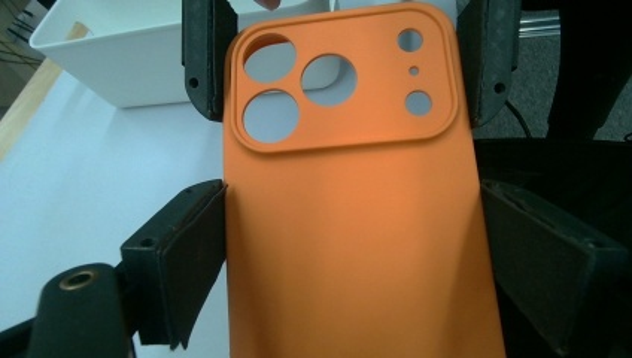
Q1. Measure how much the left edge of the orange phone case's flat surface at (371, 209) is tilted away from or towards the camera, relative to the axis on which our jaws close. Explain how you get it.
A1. Normal (right, down, forward): (-0.06, -0.17, -0.98)
Line between the fingertips: (1.00, 0.00, 0.00)
Result: 3 degrees away

